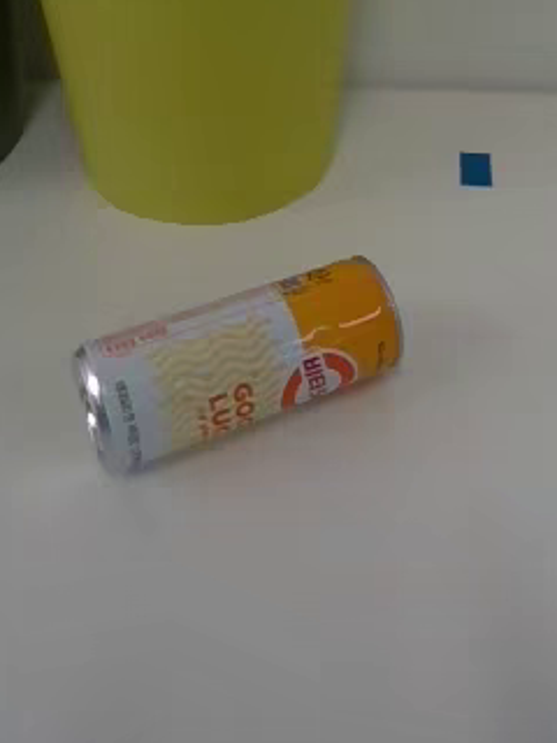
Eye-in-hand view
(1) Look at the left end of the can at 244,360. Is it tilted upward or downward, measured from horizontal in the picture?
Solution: Down.
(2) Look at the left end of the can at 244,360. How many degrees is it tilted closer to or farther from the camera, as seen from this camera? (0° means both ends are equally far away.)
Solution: 15 degrees closer.
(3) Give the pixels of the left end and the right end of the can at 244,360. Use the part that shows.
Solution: 88,420 and 394,302
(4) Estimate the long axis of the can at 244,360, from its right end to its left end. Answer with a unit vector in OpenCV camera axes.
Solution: x=-0.90, y=0.34, z=-0.28
